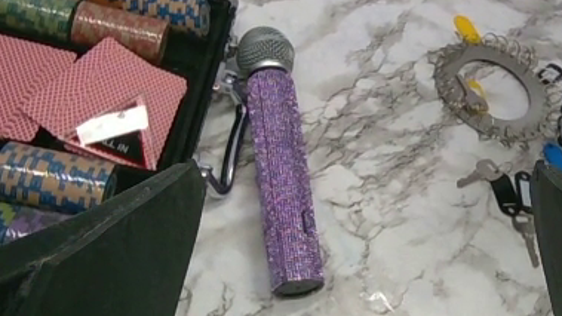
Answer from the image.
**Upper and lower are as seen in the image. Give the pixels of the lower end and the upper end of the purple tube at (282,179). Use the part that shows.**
(298,295) and (267,67)

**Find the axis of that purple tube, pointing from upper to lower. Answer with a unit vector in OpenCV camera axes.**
[0.12, 0.85, -0.52]

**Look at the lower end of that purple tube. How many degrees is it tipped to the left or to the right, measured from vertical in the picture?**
right by 8 deg

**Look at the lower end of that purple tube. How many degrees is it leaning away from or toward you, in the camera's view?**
toward by 30 deg

